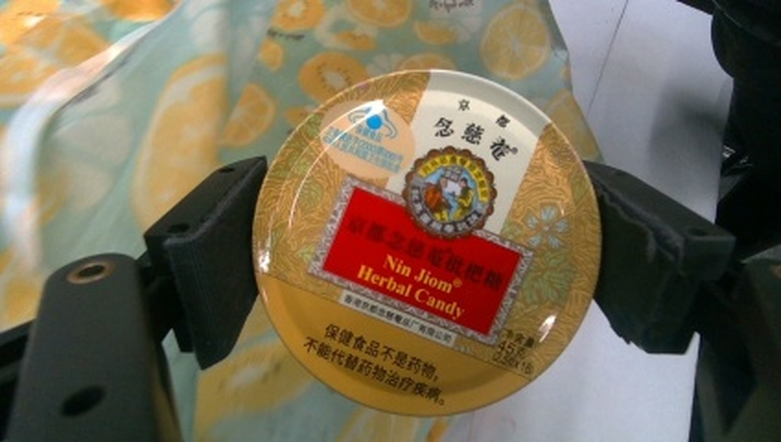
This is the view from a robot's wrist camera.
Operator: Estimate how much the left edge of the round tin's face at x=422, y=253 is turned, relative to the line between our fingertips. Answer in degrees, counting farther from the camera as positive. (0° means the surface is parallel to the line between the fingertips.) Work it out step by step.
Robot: Normal (right, down, forward): x=0.00, y=0.06, z=-1.00
Line between the fingertips: x=1.00, y=0.00, z=0.00
Result: 0
